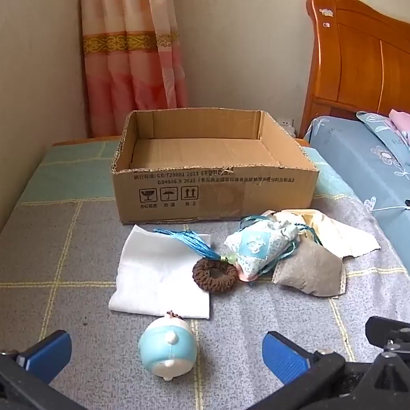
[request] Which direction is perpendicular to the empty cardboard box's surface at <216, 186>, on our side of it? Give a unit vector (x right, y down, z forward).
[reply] (0.14, 0.59, -0.80)
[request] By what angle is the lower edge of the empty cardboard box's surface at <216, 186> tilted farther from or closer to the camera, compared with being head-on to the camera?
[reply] farther by 33 deg
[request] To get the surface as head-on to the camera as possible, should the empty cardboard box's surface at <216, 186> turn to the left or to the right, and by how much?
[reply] turn it left by 12 deg
